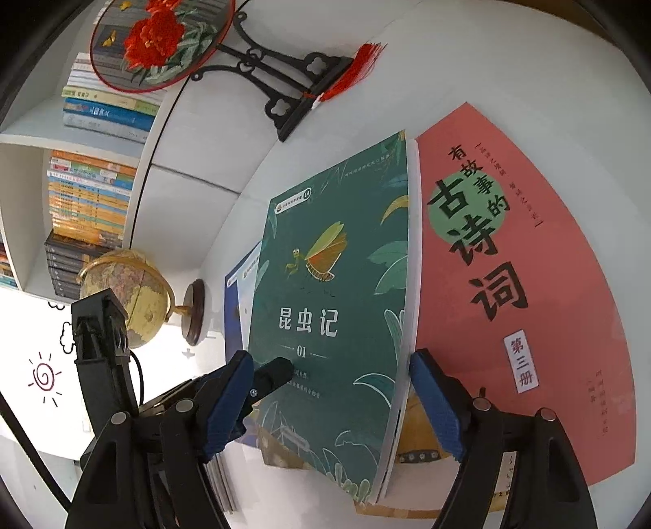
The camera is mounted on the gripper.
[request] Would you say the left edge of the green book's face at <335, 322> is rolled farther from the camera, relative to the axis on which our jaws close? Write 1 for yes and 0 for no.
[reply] 1
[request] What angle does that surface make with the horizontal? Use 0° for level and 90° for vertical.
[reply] 3 deg
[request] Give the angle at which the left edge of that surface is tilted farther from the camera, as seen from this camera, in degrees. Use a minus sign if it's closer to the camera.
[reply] 44
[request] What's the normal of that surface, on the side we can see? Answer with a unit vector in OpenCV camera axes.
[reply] x=-0.72, y=-0.25, z=-0.65
